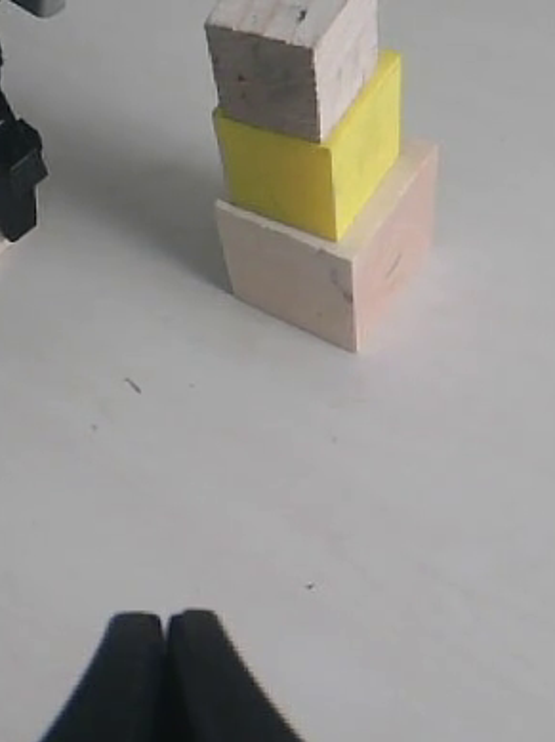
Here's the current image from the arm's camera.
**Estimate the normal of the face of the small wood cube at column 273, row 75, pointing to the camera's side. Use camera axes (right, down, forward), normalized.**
x=-0.49, y=0.76, z=-0.42

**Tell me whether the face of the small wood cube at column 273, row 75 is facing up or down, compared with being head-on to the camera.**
down

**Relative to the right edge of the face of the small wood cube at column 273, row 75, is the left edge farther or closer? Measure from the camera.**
farther

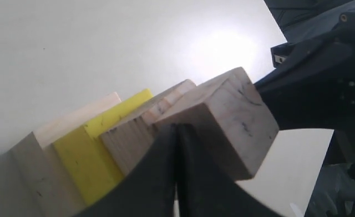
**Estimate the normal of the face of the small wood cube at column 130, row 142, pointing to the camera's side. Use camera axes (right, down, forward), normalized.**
x=-0.57, y=0.45, z=-0.69

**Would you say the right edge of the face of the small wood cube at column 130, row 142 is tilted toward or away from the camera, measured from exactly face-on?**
toward

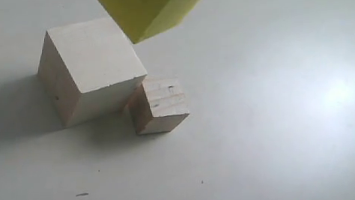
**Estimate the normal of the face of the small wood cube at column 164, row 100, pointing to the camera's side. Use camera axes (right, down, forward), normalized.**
x=0.43, y=-0.51, z=-0.74

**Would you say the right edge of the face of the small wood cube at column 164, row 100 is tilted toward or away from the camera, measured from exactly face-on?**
away

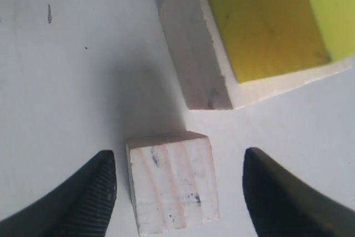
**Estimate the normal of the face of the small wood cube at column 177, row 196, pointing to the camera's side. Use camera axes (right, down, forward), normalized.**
x=0.18, y=-0.08, z=-0.98

